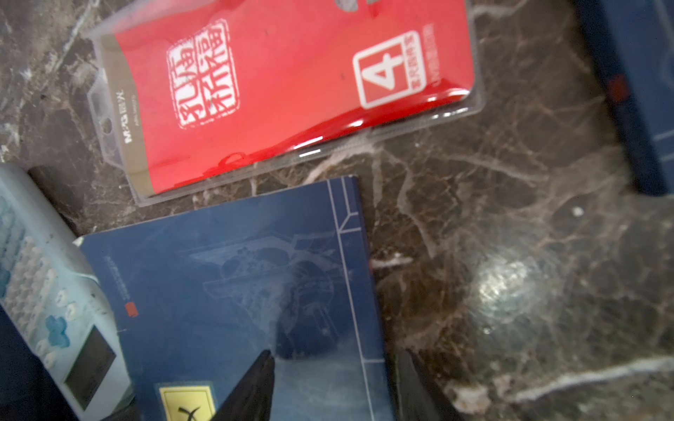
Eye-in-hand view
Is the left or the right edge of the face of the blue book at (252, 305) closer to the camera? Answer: right
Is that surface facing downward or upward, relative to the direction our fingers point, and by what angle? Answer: up by 19°
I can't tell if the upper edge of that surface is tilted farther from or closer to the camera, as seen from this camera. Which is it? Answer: closer
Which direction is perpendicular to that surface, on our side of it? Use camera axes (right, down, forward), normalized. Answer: x=-0.19, y=0.13, z=-0.97
